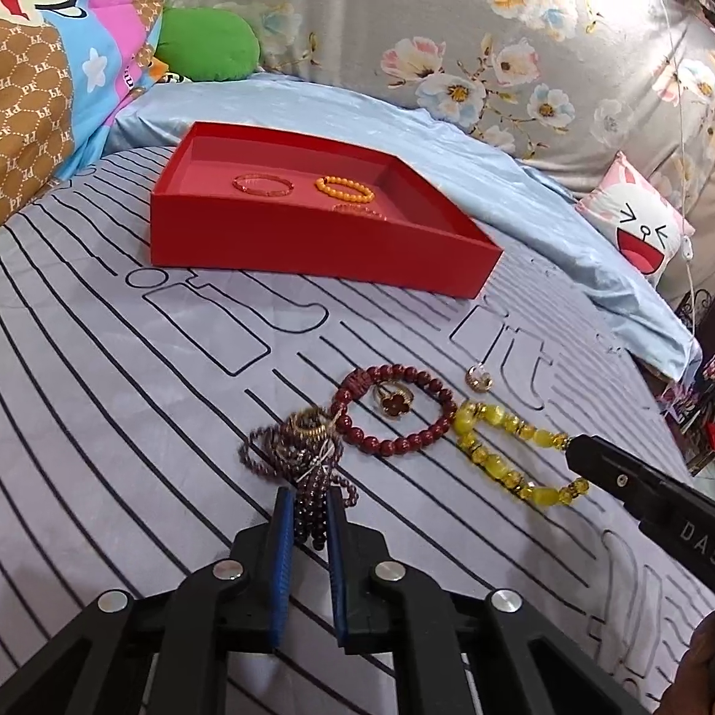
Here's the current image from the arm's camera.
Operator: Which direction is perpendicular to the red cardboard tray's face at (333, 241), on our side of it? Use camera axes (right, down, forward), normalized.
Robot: x=0.23, y=0.75, z=-0.62
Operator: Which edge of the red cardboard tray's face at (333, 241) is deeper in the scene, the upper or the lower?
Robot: the lower edge
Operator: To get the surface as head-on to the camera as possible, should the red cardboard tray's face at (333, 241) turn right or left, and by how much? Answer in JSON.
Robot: {"turn": "left", "degrees": 14}
